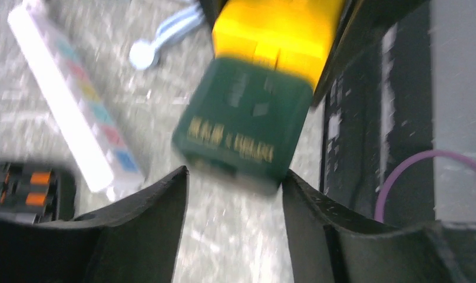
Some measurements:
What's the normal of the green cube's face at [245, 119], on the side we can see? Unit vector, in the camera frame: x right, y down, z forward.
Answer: x=-0.03, y=-0.37, z=-0.93
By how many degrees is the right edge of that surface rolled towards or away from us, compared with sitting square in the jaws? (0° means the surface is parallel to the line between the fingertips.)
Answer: 0 degrees
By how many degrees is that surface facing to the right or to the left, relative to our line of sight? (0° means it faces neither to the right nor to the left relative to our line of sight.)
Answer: 0 degrees
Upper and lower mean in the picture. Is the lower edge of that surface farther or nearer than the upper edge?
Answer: nearer
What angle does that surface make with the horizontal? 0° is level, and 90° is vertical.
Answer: 17 degrees
